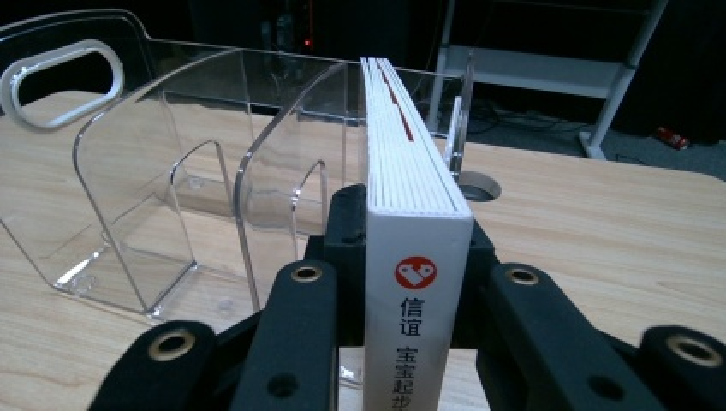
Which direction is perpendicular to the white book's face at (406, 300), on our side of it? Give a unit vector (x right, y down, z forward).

x=0.02, y=0.44, z=-0.90

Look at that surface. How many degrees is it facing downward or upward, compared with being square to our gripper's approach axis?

downward by 8 deg

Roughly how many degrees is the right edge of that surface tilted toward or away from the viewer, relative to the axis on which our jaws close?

away from the viewer by 1 deg

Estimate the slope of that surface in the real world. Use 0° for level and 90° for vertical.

77 deg

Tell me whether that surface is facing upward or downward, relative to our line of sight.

downward

